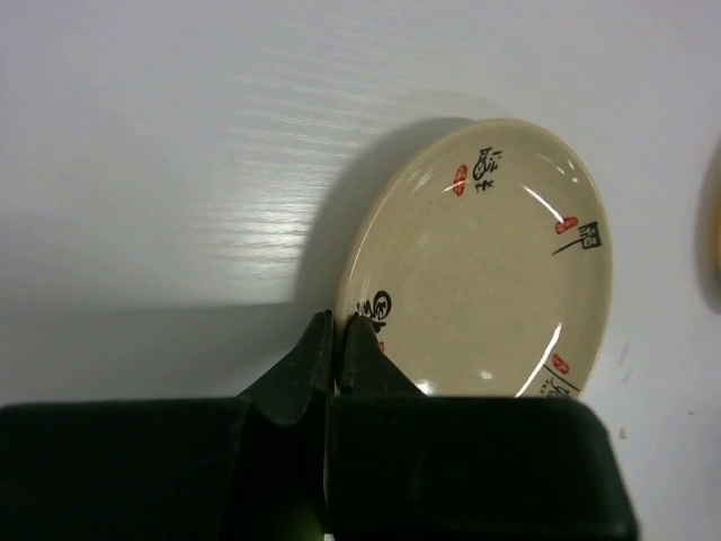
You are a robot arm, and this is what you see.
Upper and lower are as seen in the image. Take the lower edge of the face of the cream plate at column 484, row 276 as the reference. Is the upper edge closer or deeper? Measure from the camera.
Closer
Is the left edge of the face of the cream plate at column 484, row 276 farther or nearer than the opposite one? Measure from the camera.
Nearer
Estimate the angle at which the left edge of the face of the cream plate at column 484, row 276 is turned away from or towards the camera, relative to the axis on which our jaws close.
29° towards
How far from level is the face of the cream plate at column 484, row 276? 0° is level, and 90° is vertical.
3°
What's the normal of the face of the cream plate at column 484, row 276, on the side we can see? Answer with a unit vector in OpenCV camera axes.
x=0.48, y=0.18, z=-0.86
